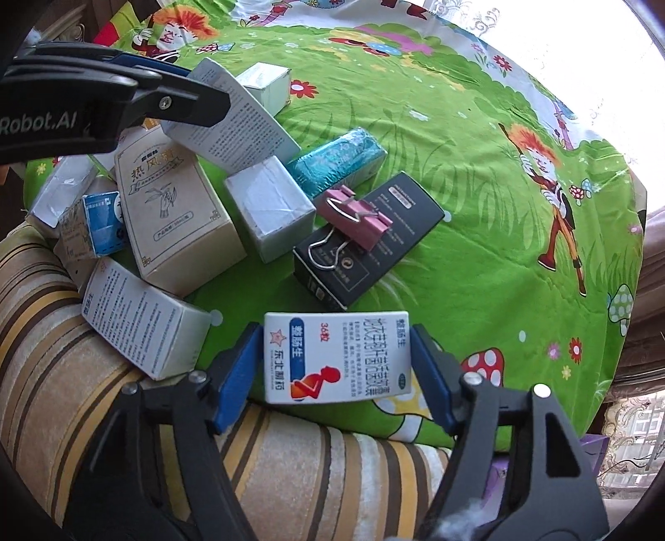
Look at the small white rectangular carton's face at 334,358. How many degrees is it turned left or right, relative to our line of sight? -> right by 8°
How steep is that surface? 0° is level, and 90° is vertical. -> 0°
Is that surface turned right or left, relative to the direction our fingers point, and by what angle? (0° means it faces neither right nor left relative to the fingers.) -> right by 10°
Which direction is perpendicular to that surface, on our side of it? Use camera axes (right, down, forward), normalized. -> (0.13, -0.29, -0.95)
